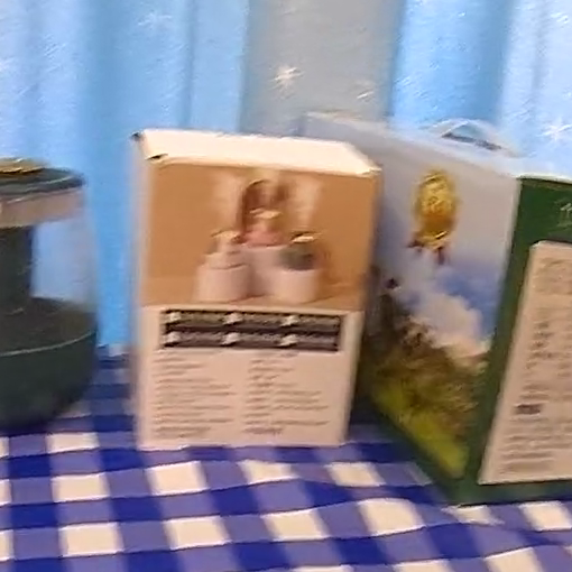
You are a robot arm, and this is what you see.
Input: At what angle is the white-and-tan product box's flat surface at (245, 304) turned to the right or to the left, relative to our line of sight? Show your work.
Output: Normal (right, down, forward): (0.22, 0.27, -0.94)
Result: right by 11 deg
